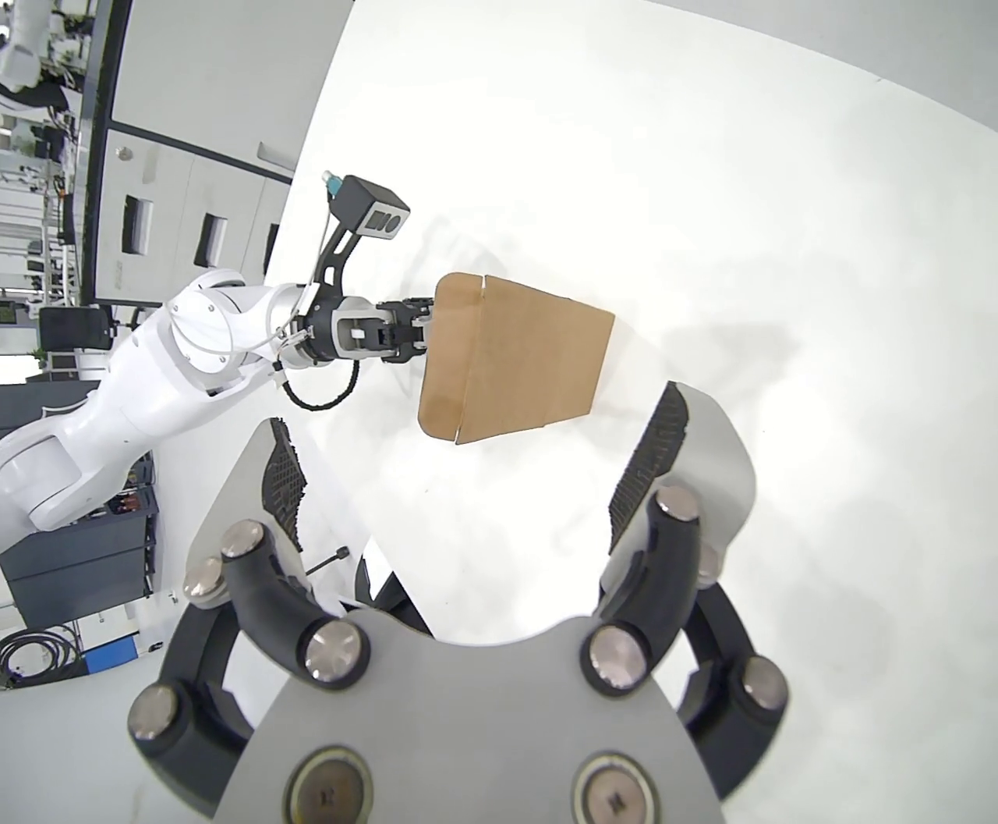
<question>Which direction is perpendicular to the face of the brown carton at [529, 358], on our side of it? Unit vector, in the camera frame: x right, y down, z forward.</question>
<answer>x=0.79, y=0.31, z=-0.53</answer>
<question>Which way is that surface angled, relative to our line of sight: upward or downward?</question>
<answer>Down</answer>
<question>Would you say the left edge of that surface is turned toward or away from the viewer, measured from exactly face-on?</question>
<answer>Toward</answer>
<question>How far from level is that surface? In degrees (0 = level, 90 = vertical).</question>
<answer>89 degrees</answer>
